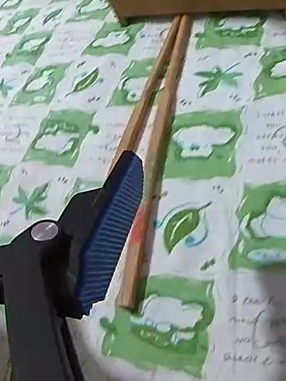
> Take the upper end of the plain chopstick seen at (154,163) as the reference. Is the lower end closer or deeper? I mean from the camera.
Closer.
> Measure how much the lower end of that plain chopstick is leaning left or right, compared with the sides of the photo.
11 degrees left.
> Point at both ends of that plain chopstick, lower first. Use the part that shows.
(129,310) and (187,15)
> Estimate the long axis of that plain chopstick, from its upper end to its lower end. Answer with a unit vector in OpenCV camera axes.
x=-0.19, y=0.89, z=-0.41
